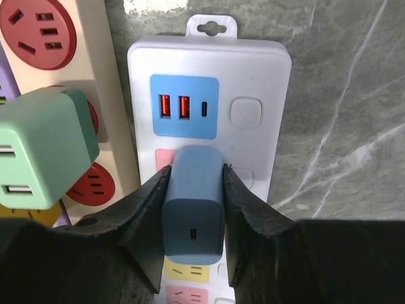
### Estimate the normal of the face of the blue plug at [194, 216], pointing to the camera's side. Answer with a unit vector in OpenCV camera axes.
[-0.05, 0.47, -0.88]

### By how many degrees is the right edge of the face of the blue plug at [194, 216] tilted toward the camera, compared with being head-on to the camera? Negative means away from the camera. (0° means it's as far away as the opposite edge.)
5

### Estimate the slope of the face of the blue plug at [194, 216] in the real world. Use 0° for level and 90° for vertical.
5°.

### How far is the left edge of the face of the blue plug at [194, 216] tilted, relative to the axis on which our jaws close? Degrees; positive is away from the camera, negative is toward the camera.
1

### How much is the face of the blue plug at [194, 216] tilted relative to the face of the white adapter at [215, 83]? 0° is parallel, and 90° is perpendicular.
5°.

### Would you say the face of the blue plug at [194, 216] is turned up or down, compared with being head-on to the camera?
Down.

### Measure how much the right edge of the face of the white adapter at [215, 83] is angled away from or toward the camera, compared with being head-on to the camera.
4° toward the camera.

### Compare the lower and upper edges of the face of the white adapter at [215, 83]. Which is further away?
The lower edge.

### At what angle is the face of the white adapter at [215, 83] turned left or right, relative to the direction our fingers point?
5° left.

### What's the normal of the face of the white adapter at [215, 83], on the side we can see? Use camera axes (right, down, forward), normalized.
[-0.11, 0.51, -0.85]

